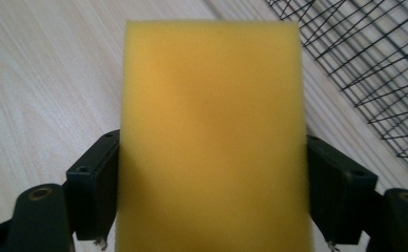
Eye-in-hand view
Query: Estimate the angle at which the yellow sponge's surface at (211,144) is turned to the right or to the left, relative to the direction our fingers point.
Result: 0°
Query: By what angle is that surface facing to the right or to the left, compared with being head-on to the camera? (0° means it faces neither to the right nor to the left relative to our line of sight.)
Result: 7° right
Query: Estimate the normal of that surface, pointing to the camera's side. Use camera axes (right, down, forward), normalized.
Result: [0.09, -0.10, -0.99]
